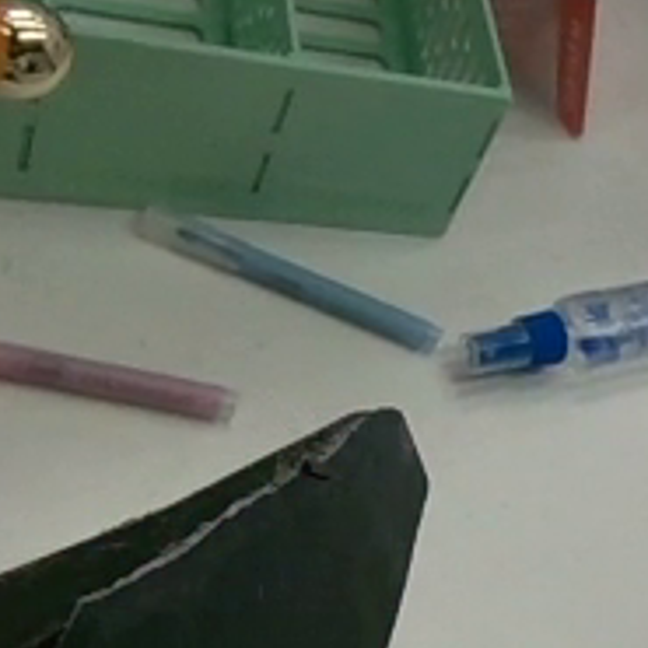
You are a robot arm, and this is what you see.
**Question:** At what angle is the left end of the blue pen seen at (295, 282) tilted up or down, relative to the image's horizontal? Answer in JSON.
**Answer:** {"direction": "up", "degrees": 23}

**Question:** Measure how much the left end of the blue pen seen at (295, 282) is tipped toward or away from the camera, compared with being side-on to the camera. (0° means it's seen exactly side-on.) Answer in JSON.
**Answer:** {"direction": "away", "degrees": 4}

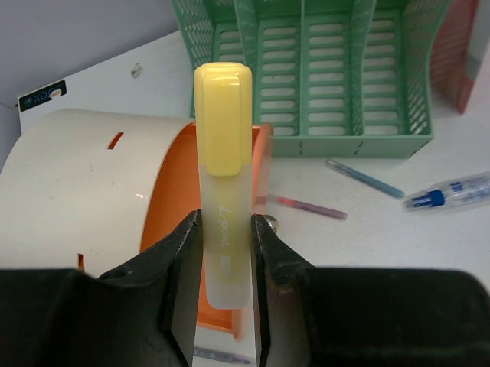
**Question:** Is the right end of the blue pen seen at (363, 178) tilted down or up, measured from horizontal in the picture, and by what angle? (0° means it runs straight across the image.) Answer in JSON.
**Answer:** {"direction": "down", "degrees": 25}

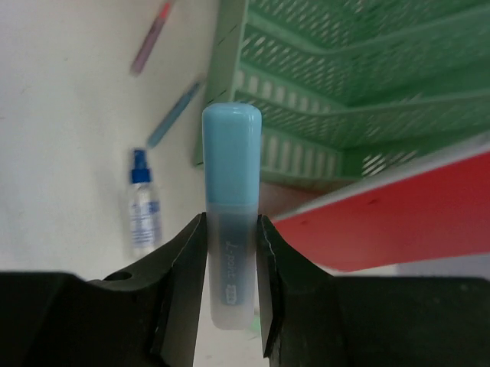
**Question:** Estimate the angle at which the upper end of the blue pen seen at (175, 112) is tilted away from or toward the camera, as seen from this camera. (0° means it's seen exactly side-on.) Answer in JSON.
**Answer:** {"direction": "away", "degrees": 23}

